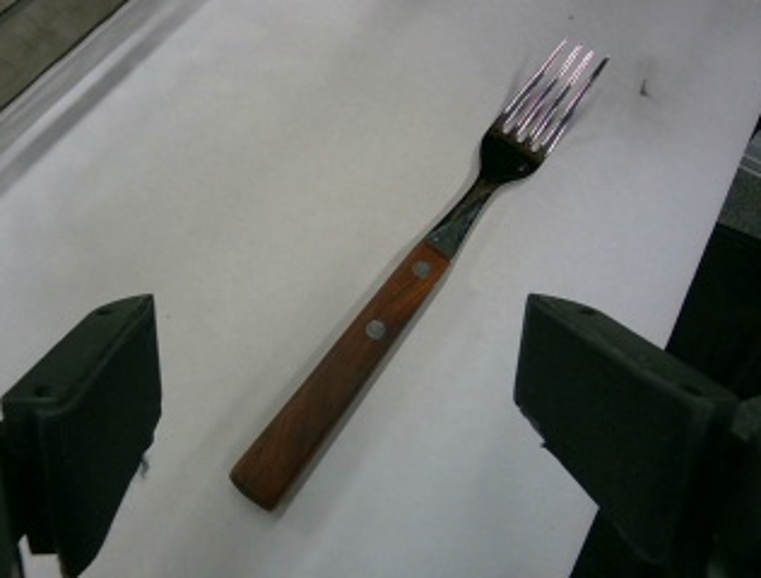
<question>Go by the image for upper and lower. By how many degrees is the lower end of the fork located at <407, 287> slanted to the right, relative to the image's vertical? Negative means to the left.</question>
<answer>-37</answer>
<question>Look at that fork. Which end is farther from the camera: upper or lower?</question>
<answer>the upper end</answer>
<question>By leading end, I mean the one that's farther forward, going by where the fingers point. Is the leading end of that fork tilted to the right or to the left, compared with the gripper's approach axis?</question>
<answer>to the right</answer>
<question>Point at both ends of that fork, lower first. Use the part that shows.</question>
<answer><249, 498> and <586, 47></answer>
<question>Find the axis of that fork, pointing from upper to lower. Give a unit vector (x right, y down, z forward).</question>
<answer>(-0.54, 0.70, -0.46)</answer>
